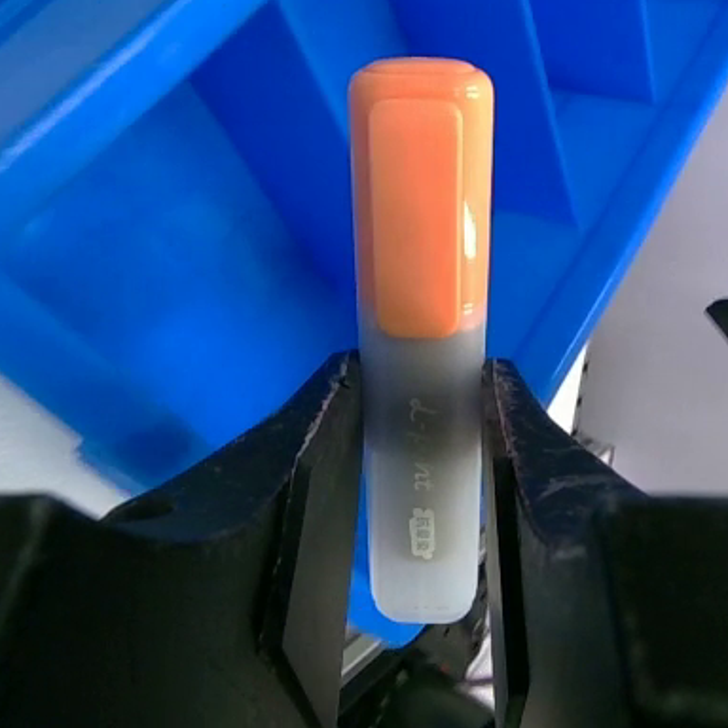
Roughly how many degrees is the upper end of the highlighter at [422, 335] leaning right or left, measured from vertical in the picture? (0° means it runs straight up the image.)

Left by 1 degree

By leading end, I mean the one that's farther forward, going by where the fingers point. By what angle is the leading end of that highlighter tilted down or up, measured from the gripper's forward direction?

Up by 65 degrees

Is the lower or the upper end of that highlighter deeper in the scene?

Lower

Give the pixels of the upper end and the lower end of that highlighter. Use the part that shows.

[419, 59] and [425, 623]

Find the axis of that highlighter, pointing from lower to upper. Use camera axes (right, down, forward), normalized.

[-0.05, -0.85, -0.53]

